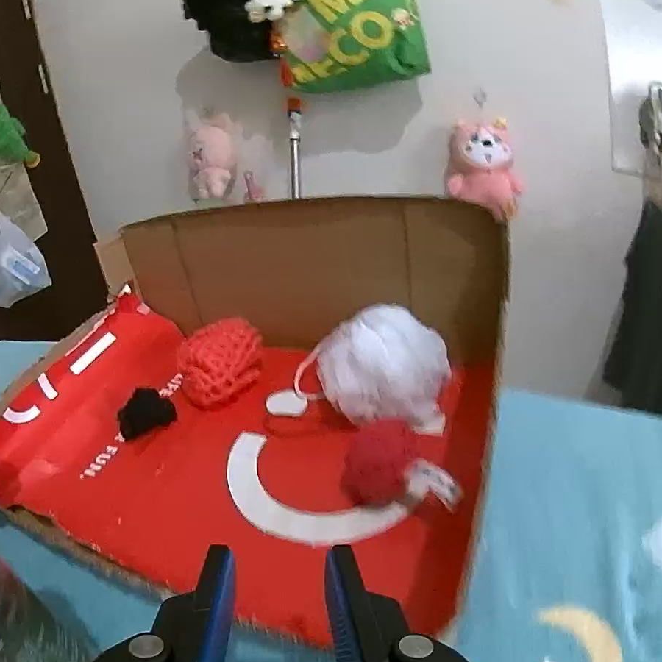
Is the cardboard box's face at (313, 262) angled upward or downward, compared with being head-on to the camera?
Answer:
down
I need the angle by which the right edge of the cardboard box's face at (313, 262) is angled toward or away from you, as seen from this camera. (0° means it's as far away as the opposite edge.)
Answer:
toward by 23 deg
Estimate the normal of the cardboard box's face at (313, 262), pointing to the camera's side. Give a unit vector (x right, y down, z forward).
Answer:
x=-0.35, y=0.45, z=-0.82
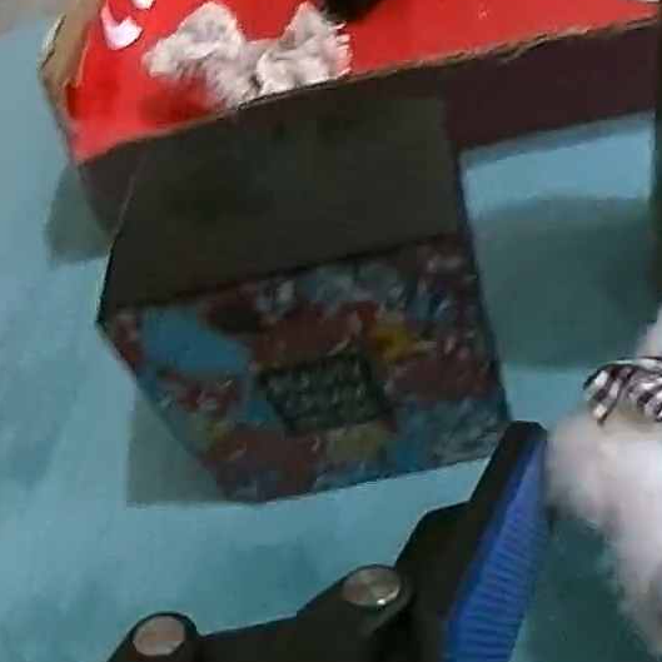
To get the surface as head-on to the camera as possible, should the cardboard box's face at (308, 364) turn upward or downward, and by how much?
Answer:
turn it up by 51 deg
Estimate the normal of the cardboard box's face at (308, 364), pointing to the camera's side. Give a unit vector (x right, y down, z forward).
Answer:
x=0.02, y=0.75, z=-0.66
